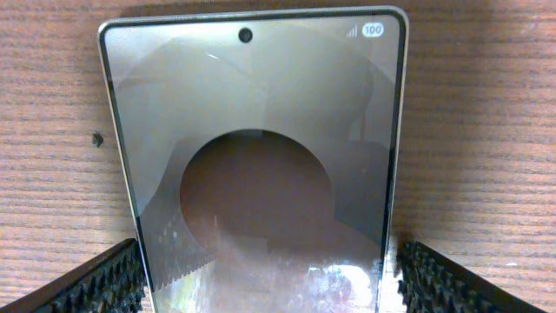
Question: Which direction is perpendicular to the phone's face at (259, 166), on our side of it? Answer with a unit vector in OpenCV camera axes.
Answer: (-0.04, 0.33, -0.94)

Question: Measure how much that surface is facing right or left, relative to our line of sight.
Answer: 6 deg left.

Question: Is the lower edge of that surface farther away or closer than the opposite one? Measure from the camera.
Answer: Farther away.

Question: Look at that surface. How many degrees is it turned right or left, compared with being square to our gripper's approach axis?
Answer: 2 deg left.

